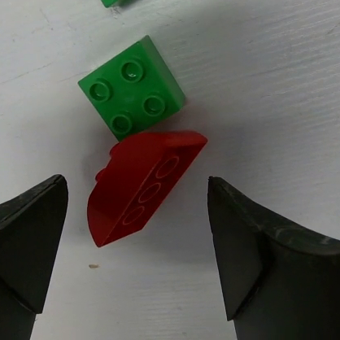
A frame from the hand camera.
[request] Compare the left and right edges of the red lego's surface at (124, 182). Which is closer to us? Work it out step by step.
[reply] Normal (right, down, forward): (-0.48, 0.18, -0.86)
Result: Right.
